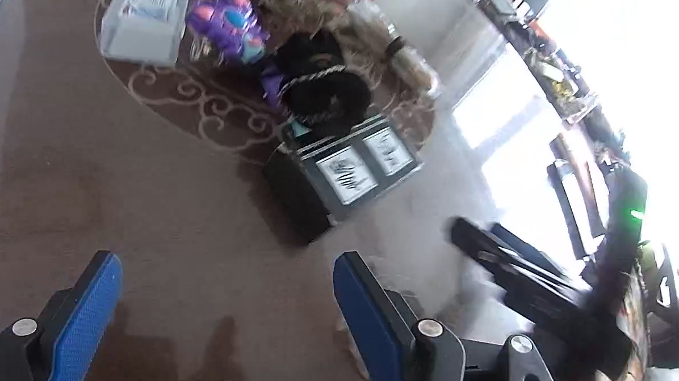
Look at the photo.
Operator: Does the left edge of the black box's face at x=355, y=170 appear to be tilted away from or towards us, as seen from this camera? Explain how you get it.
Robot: Normal (right, down, forward): (0.52, -0.43, -0.74)
Result: Towards us
